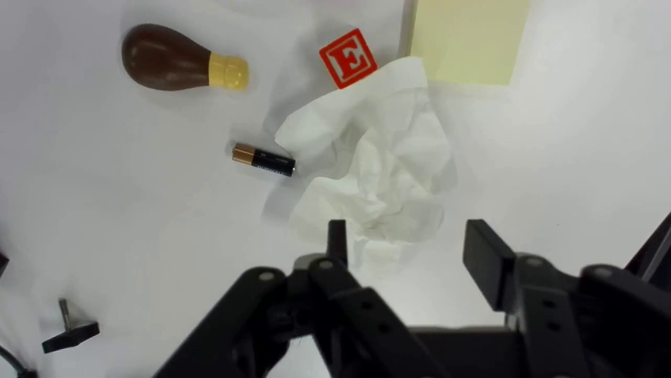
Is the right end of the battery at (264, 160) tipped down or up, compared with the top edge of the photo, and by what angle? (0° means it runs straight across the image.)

17° down

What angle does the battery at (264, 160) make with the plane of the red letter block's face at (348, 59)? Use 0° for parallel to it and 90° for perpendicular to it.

0°

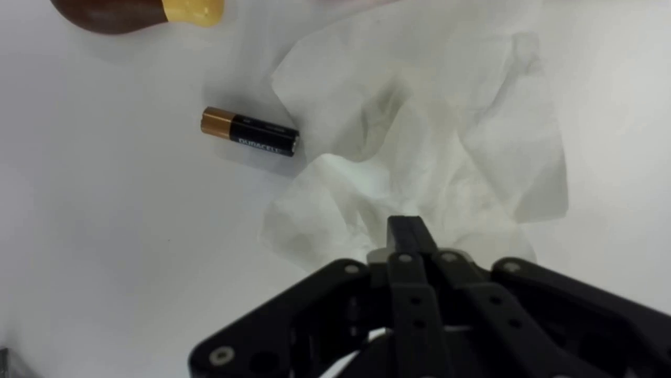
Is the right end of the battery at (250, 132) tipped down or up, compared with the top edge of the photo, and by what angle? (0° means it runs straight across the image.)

17° down

